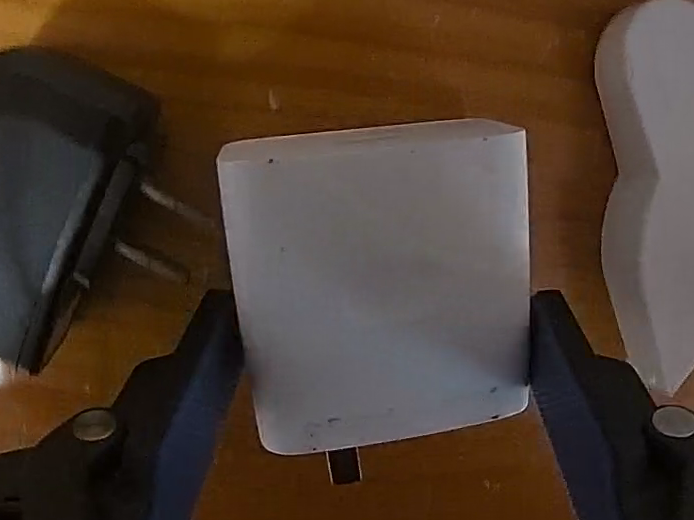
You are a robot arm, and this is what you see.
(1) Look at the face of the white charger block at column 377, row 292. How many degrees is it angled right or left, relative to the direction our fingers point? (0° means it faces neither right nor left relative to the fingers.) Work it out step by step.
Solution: Normal (right, down, forward): x=0.13, y=0.33, z=-0.93
Fingers: x=0.04, y=-0.44, z=0.90
Result: right by 10°
